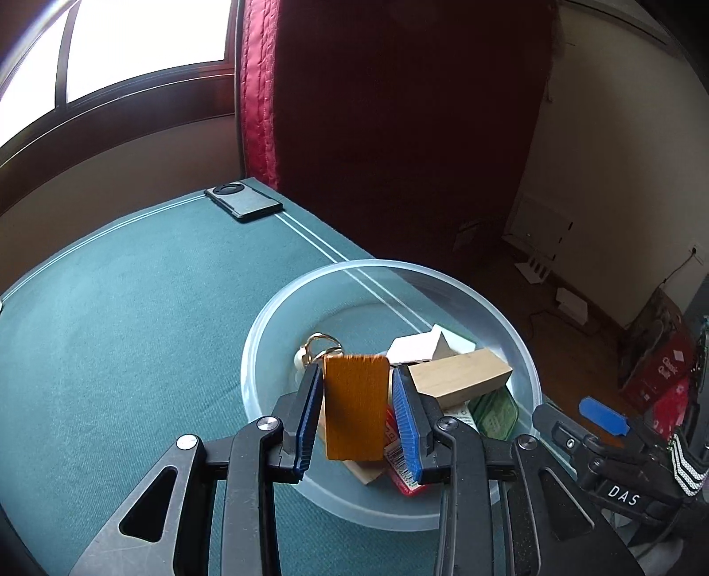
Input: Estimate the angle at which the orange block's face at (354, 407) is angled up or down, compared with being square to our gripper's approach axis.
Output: Up by 12°.
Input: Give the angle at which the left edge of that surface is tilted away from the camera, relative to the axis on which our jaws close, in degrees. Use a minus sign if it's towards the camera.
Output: -1
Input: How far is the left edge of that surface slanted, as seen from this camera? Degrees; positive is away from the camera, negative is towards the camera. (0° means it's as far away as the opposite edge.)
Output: -1
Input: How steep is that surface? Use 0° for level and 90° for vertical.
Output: 50°.
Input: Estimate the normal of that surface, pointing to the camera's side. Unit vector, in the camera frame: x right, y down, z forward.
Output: [0.02, 0.01, -1.00]
